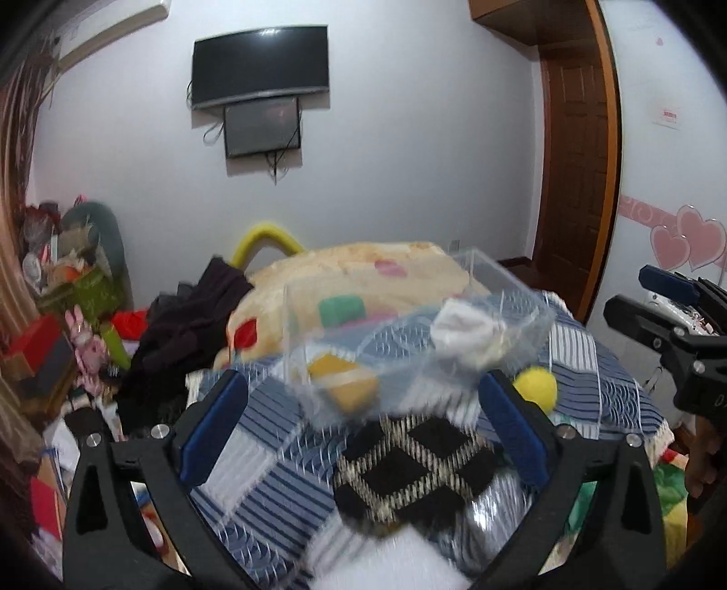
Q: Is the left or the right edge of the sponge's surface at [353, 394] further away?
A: right
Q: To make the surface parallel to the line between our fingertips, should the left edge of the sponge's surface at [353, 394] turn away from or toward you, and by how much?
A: turn it away from me by 14°
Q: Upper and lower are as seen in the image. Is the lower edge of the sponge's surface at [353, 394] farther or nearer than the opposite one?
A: farther
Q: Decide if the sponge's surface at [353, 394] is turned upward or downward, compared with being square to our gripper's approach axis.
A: down
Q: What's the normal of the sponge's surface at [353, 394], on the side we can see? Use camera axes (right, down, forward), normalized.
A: (0.25, 0.57, -0.78)
